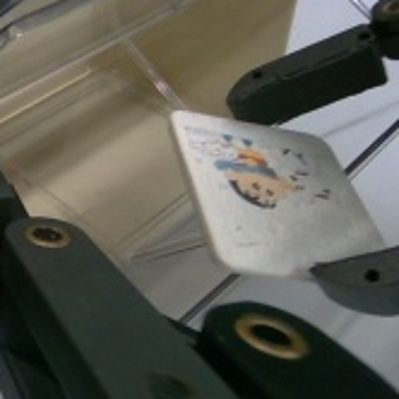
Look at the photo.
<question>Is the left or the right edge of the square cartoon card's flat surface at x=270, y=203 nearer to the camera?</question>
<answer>Left</answer>
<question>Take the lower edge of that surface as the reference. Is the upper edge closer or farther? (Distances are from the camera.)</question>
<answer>Farther</answer>
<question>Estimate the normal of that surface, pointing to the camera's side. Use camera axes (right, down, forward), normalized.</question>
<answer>[0.57, -0.52, -0.64]</answer>
